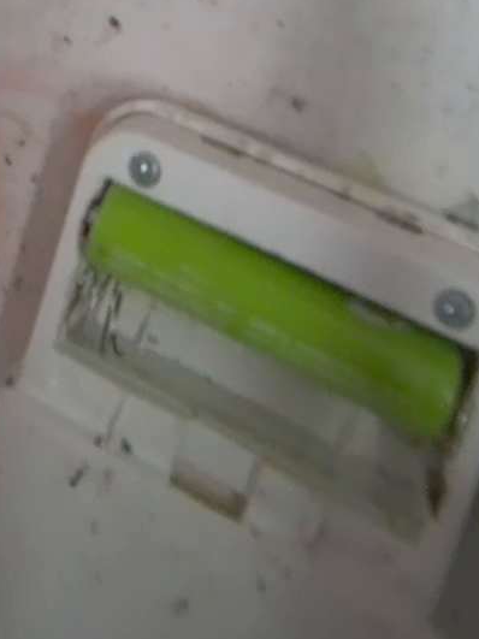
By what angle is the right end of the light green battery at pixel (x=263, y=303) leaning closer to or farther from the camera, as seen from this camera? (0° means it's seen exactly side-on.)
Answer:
2 deg farther
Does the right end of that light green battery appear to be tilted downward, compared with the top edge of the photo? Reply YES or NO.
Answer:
YES
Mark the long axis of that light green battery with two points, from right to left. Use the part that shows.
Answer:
(x=459, y=402) and (x=92, y=218)
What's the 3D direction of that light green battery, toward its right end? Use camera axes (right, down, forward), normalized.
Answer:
x=0.92, y=0.39, z=0.02
